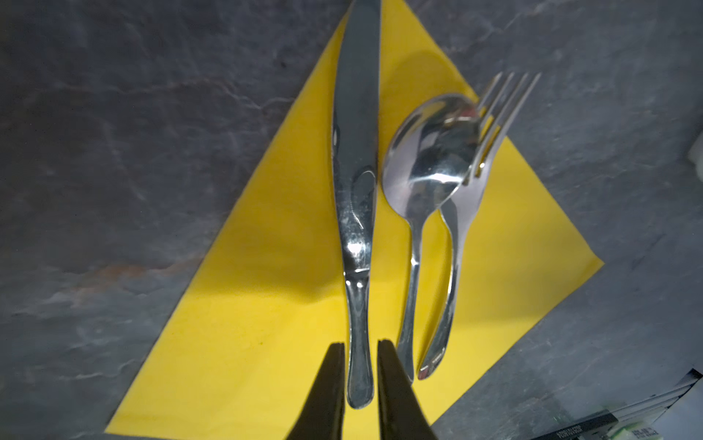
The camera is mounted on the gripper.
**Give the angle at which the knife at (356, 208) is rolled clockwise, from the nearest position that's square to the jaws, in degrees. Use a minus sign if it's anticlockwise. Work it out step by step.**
Ends: upper (354, 0); lower (357, 408)
Axis, lower to upper (right, down, forward): (-0.02, -0.89, -0.46)
Fingers: (0.00, -0.46, 0.89)
Result: -1

